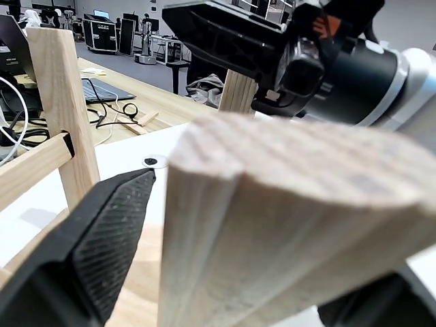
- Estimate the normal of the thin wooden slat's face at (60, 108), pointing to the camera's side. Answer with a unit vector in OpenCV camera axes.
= (-0.17, 0.40, -0.90)
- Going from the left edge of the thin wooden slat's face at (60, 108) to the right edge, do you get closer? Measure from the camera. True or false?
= true
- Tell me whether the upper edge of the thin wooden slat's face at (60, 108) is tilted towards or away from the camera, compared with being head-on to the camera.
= towards
